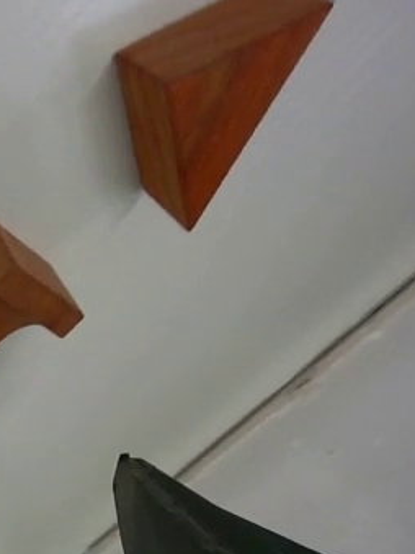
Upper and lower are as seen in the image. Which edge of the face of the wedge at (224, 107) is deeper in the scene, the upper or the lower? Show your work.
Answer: Normal (right, down, forward): (0.48, 0.50, -0.72)
Result: lower
